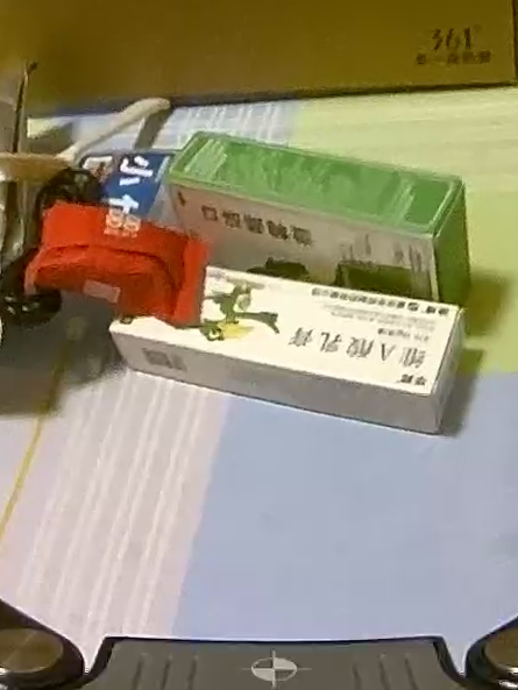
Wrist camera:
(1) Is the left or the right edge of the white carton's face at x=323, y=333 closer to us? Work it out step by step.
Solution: Normal (right, down, forward): x=-0.22, y=-0.58, z=-0.78
Result: Right.
